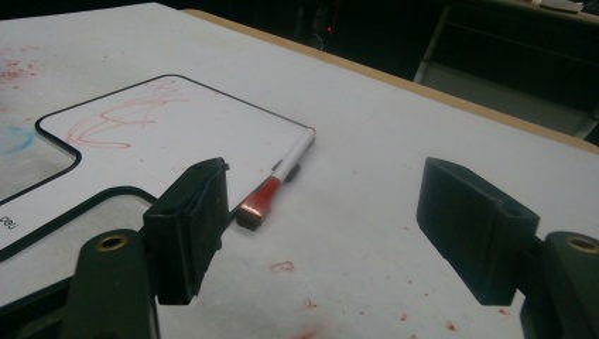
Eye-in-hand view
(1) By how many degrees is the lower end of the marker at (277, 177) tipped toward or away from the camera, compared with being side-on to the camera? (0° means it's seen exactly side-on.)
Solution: Toward by 50°.
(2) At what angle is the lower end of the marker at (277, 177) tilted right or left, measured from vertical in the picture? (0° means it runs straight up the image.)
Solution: Left by 36°.
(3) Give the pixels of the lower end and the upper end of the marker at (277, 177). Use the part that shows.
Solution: (242, 226) and (312, 129)
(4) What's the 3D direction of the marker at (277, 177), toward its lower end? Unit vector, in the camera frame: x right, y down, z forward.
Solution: [-0.34, 0.53, -0.78]
